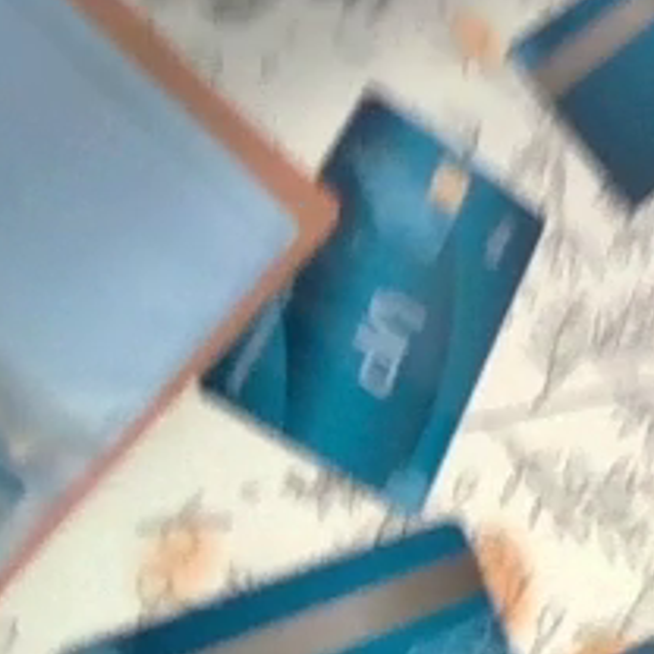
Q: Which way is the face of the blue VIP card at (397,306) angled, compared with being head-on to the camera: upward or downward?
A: Up
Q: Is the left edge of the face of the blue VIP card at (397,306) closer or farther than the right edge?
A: Closer
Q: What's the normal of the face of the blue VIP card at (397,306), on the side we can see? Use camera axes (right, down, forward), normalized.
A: (0.43, -0.28, -0.86)
